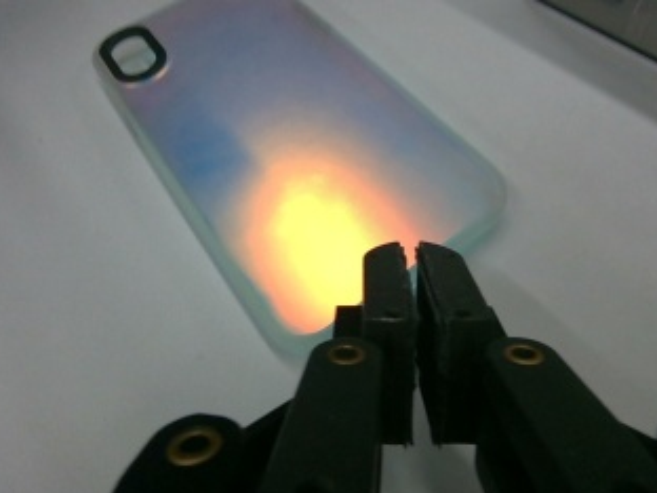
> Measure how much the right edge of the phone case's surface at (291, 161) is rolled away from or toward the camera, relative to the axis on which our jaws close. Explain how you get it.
Normal (right, down, forward): (-0.15, -0.48, -0.86)
Line between the fingertips: (1.00, 0.00, -0.08)
Result: toward by 5 degrees
